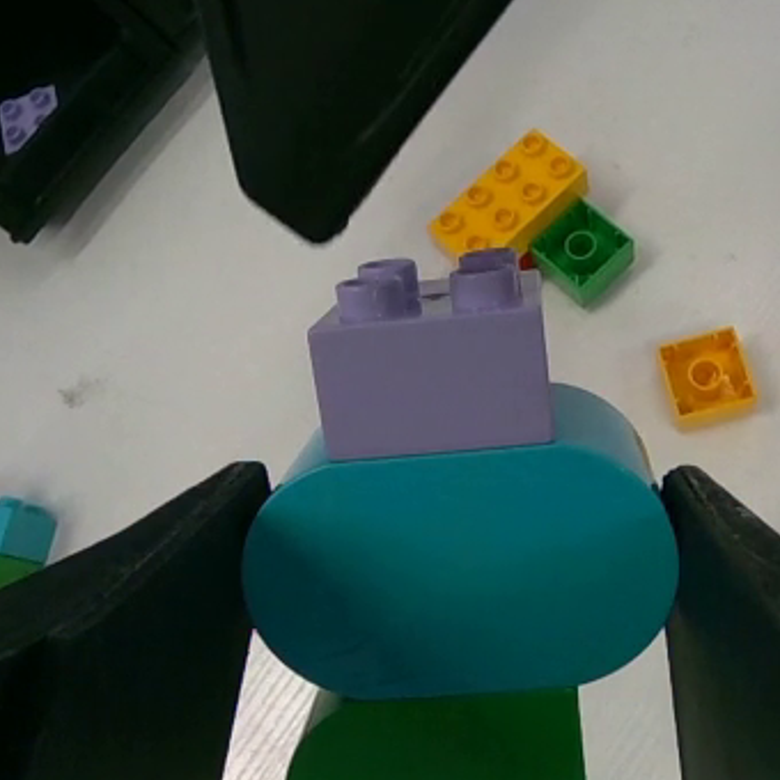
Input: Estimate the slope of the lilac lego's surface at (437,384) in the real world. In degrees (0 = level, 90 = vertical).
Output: 35 degrees
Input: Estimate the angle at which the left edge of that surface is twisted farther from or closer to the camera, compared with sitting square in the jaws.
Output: Farther by 3 degrees
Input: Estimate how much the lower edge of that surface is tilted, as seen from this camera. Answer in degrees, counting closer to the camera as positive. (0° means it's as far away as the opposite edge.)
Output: -16
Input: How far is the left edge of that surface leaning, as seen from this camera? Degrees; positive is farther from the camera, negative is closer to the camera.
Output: 6
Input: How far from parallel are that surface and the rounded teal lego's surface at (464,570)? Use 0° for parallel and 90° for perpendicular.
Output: 1 degree
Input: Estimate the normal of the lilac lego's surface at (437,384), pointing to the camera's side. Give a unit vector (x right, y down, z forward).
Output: (-0.16, 0.27, -0.95)
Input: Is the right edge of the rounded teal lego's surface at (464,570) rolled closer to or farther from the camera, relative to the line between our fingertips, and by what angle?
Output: Closer by 2 degrees
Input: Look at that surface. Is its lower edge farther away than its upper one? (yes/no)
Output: Yes
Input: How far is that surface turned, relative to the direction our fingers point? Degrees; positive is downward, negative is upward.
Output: -36
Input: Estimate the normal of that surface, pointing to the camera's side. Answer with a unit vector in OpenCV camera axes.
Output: (-0.14, 0.26, -0.96)
